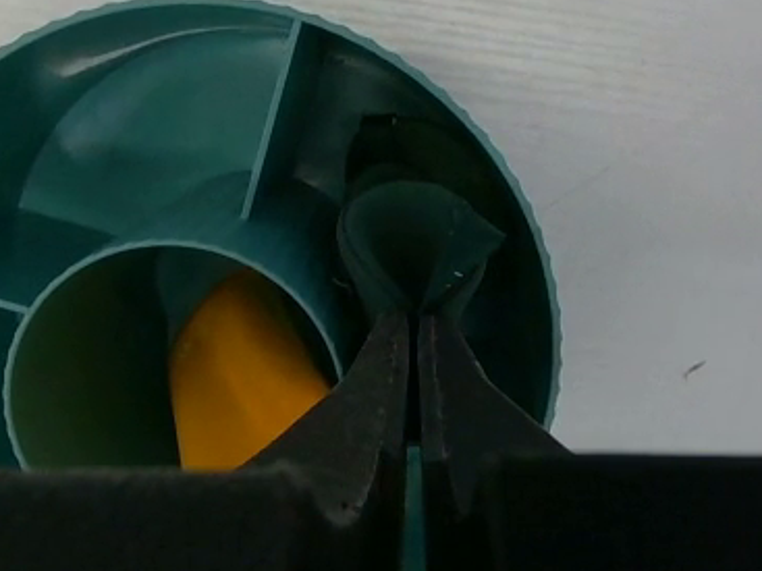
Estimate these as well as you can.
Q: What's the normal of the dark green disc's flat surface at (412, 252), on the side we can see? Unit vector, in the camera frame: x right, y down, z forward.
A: [0.07, -0.65, -0.76]
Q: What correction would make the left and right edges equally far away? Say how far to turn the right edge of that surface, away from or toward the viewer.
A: Turn it 7 deg toward the viewer
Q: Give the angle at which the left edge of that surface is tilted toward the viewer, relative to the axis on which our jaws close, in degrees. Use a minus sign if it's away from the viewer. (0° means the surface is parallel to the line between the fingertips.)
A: 6
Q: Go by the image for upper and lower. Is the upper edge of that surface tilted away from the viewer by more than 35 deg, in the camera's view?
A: Yes
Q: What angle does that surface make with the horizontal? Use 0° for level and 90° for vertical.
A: 56 deg
